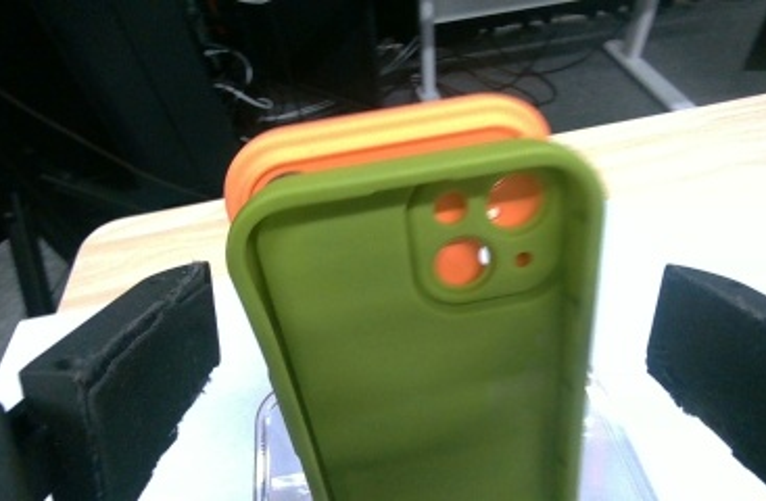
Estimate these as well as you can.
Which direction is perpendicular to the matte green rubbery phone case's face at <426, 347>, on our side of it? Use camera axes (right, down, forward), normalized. x=0.10, y=0.44, z=-0.89
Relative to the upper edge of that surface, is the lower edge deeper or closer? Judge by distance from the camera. deeper
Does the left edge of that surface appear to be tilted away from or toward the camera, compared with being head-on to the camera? toward
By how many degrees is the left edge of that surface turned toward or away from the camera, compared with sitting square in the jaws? toward by 7 degrees
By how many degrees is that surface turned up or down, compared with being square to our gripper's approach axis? down by 9 degrees
